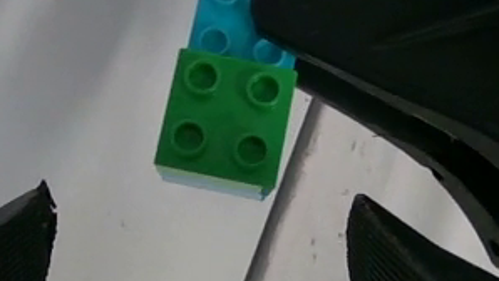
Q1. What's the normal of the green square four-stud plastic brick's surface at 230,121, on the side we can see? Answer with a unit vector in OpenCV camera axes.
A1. (0.02, -0.15, -0.99)

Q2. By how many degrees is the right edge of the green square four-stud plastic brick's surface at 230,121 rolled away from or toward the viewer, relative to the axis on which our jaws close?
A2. 1 degree toward the viewer

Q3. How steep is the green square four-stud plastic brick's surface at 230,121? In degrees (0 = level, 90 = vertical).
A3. 50 degrees

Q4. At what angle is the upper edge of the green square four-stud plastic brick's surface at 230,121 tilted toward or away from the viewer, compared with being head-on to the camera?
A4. 10 degrees away from the viewer

